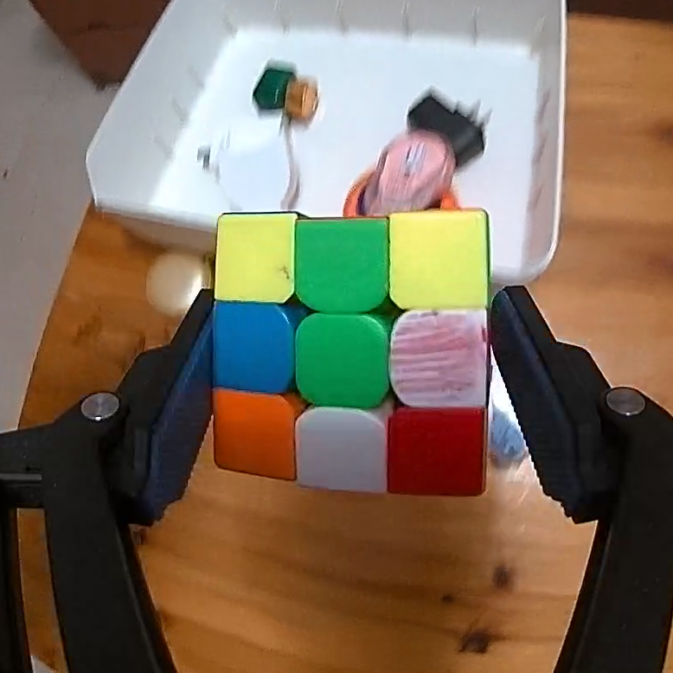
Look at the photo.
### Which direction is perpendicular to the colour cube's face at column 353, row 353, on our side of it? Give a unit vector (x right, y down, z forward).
(-0.23, 0.03, -0.97)

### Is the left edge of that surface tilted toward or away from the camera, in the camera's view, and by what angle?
11 degrees away

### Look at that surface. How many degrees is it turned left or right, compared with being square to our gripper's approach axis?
12 degrees left

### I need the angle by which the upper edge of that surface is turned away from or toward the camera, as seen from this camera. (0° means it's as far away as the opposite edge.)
3 degrees toward

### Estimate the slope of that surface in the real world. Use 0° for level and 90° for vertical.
14 degrees

